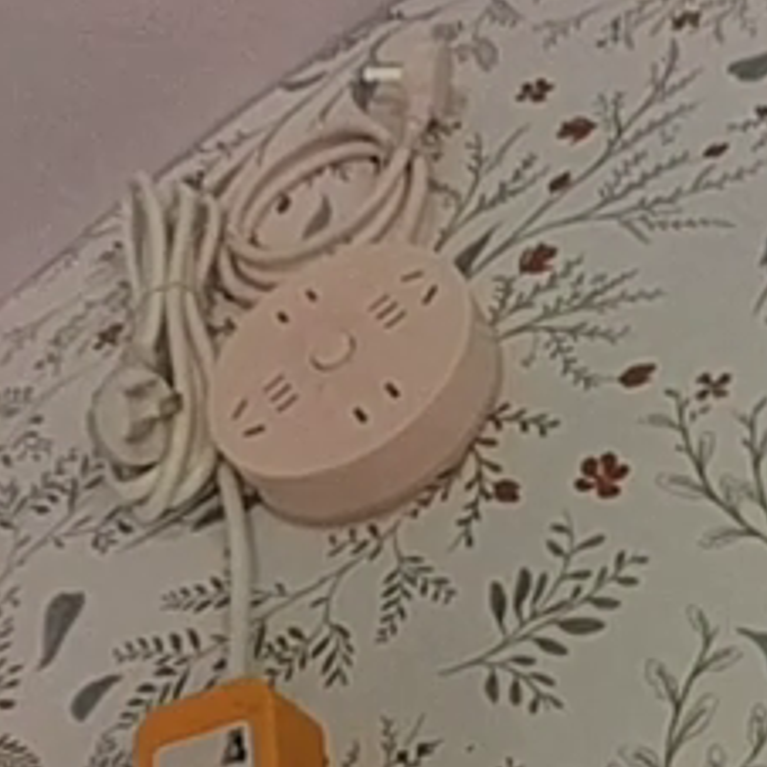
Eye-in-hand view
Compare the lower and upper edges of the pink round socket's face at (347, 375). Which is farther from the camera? upper
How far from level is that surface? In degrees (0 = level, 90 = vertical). 1°
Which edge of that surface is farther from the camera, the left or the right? left
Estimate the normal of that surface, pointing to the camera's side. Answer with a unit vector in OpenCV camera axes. (-0.41, -0.60, -0.69)
